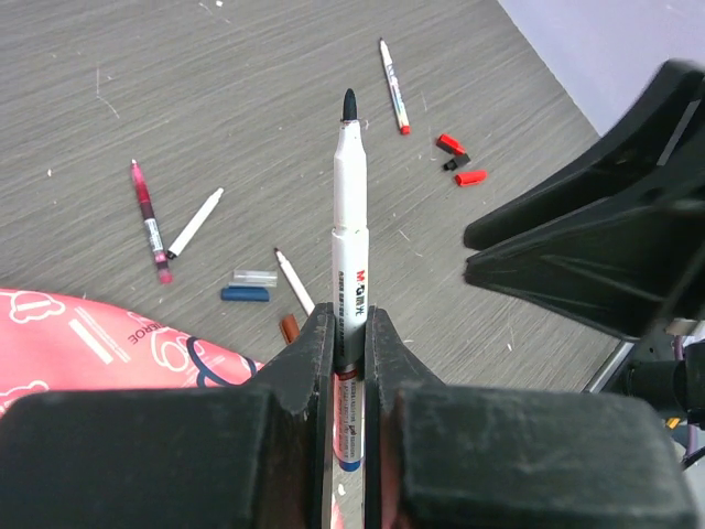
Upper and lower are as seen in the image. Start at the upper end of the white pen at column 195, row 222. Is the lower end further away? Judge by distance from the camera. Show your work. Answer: Ends: lower column 168, row 258; upper column 222, row 188
Axis, upper to lower (right, down, forward): [-0.44, 0.80, -0.41]
Result: No.
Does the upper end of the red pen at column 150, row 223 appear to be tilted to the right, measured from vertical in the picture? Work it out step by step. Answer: Ends: upper column 133, row 160; lower column 167, row 283
Result: No.
